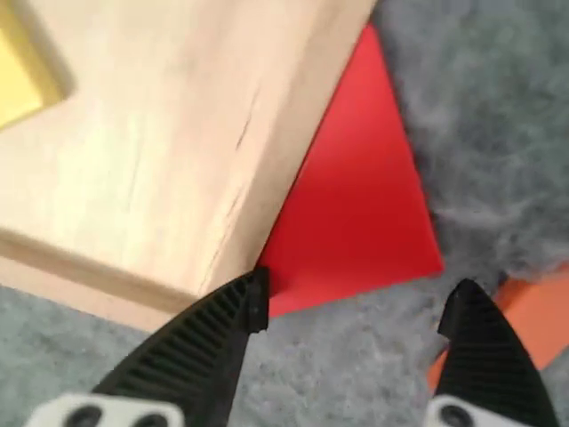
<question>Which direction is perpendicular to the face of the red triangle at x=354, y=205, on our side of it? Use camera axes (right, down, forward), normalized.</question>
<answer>(-0.08, 0.40, -0.91)</answer>
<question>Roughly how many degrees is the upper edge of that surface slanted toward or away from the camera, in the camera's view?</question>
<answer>23 deg toward the camera</answer>
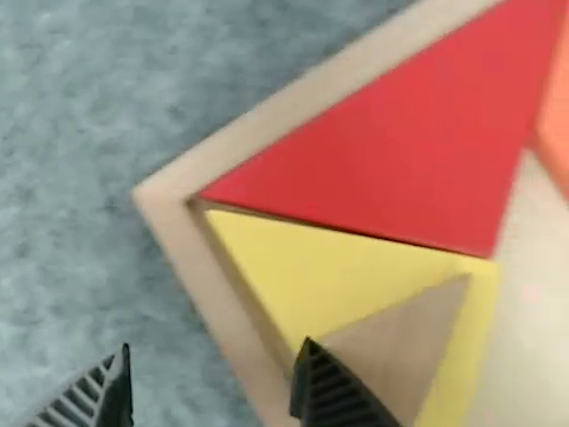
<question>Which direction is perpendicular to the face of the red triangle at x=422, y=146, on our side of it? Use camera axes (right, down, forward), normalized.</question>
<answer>(-0.01, -0.13, -0.99)</answer>
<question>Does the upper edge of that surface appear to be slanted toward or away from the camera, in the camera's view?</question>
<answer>away from the camera</answer>
